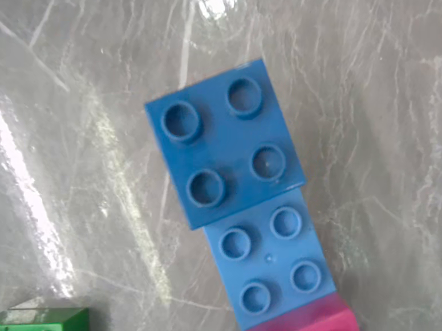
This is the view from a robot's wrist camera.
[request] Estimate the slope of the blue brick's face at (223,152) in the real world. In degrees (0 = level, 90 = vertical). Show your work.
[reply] Normal (right, down, forward): [-0.07, -0.05, -1.00]
Up: [-0.10, -0.09, -0.99]
Result: 3°
